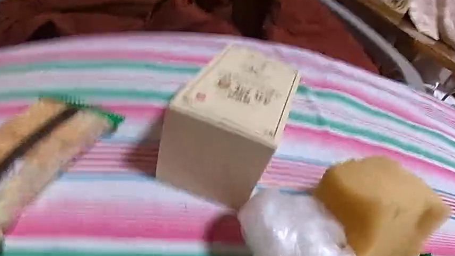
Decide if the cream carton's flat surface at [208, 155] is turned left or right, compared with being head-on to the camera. Left.
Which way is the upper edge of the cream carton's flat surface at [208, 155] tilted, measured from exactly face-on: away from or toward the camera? Toward.
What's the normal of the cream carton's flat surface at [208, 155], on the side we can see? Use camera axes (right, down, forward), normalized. (-0.27, 0.47, -0.84)
